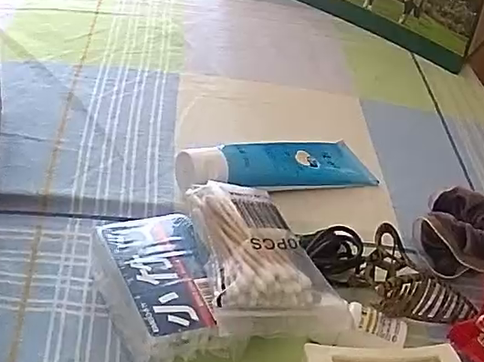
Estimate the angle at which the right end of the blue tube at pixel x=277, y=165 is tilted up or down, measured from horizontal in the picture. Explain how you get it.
Ends: right x=378, y=169; left x=175, y=164
Result: 1 degree down

